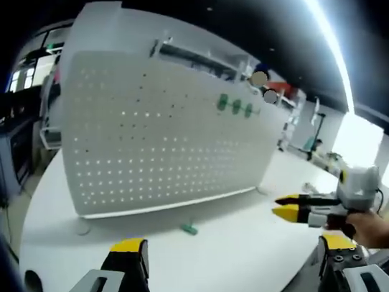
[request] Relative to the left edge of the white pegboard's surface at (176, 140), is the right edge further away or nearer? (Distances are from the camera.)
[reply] further away
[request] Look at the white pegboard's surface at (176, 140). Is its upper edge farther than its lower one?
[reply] no
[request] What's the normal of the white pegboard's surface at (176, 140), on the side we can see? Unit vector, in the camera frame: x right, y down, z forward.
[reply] [0.46, 0.36, -0.81]
